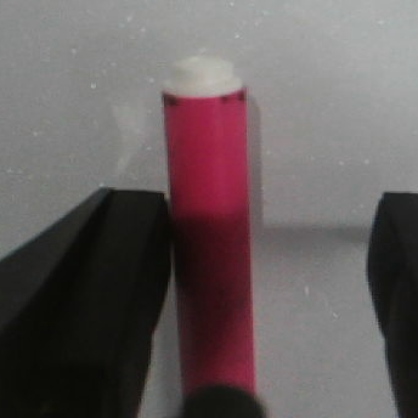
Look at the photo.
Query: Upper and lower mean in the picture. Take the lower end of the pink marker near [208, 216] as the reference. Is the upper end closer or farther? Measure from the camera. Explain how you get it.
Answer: Ends: upper [200, 56]; lower [216, 395]
Axis, lower to upper (right, down, forward): (-0.05, -0.92, -0.40)
Result: Closer
